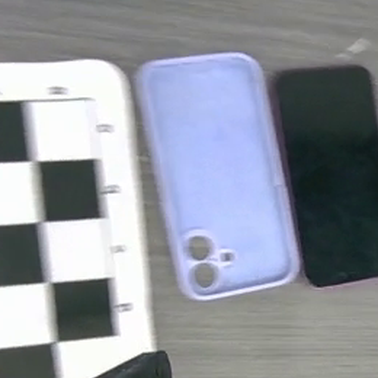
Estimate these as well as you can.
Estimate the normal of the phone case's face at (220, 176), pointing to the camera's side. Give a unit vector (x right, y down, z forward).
x=-0.03, y=-0.12, z=-0.99
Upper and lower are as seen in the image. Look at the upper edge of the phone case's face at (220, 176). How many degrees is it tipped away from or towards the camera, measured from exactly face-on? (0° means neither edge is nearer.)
away by 8°
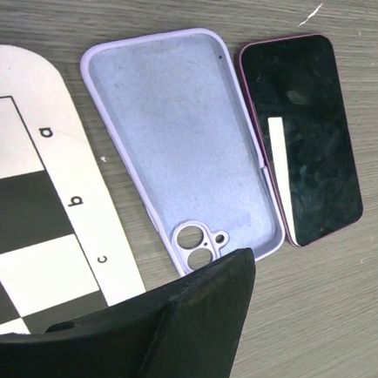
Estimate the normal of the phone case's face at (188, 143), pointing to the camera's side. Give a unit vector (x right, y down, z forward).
x=0.20, y=0.21, z=-0.96
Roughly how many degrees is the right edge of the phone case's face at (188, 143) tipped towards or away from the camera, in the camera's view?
away by 12°
